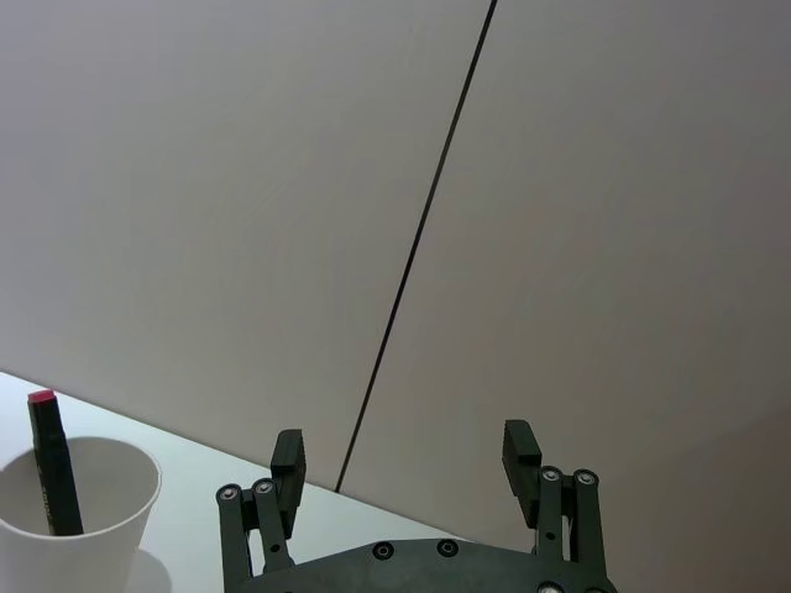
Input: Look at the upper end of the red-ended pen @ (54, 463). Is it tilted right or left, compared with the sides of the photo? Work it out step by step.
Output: Ends: upper (41, 391); lower (67, 538)
Result: Left
